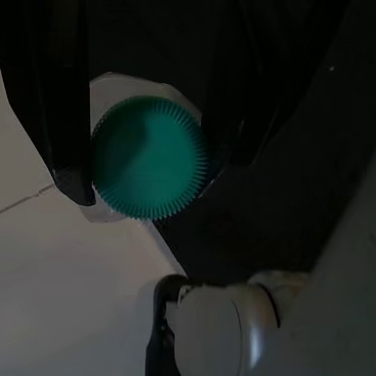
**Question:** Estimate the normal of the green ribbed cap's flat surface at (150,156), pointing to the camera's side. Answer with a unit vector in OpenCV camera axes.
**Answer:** x=0.17, y=0.11, z=-0.98

